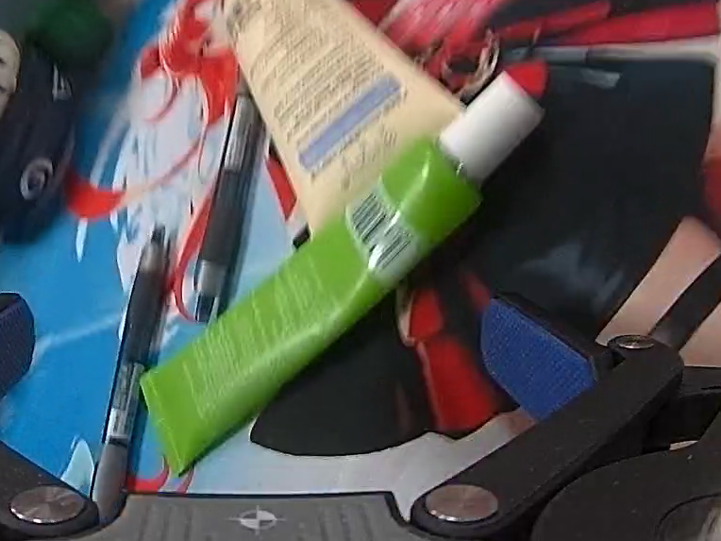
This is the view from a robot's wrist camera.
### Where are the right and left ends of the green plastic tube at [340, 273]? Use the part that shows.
[519, 88] and [150, 447]

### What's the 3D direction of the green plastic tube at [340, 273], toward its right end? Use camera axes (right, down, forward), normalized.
(0.66, -0.64, -0.39)

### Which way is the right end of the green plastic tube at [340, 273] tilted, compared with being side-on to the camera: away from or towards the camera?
Towards

